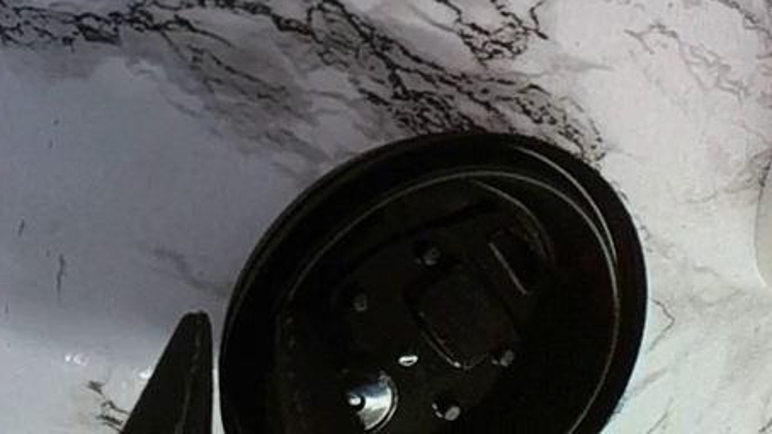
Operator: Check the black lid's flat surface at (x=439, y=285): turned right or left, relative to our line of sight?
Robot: right
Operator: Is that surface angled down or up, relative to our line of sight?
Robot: down
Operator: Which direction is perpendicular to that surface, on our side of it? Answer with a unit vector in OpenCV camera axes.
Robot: x=0.23, y=0.30, z=-0.92
